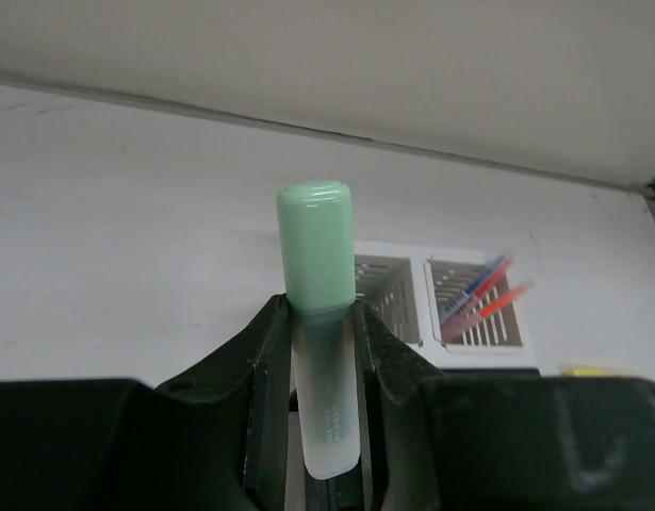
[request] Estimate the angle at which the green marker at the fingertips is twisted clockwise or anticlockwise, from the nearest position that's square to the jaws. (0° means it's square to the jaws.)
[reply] anticlockwise by 3°
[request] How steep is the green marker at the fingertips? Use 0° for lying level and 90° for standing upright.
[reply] 44°
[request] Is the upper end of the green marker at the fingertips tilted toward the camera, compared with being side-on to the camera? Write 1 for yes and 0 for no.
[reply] 1
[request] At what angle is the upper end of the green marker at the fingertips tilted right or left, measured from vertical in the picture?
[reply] left by 4°
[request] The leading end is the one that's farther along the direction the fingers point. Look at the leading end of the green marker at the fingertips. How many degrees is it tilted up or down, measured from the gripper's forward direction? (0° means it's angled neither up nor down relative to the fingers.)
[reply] up by 58°
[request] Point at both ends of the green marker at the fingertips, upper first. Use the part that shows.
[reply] x=310, y=181 and x=333, y=477
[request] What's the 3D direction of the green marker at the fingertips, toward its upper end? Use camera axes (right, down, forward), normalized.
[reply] [-0.06, -0.95, -0.32]
